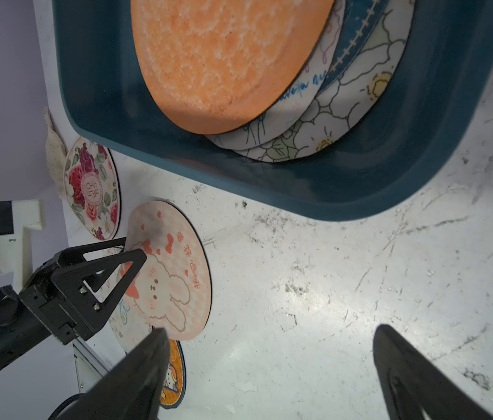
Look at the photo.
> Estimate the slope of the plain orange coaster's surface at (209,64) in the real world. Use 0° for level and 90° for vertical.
2°
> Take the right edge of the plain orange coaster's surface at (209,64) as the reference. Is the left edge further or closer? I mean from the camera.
further
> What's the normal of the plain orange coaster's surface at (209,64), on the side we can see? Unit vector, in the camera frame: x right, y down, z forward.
[-0.63, 0.19, -0.76]
